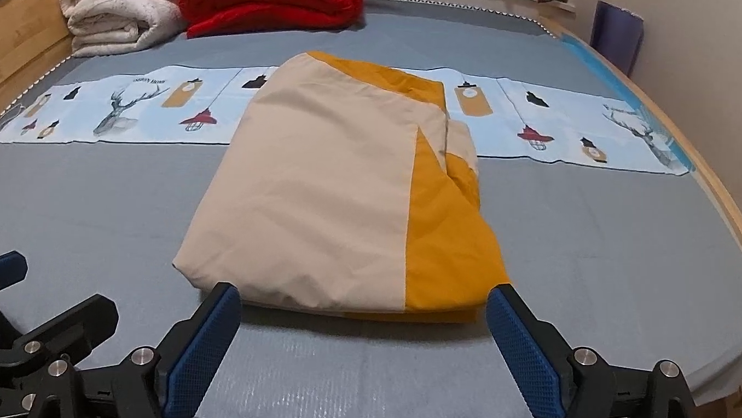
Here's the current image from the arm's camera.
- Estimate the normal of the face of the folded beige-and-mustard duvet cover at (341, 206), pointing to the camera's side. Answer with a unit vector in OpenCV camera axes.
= x=0.06, y=-0.59, z=-0.81
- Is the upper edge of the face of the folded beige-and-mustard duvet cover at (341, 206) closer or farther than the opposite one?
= farther
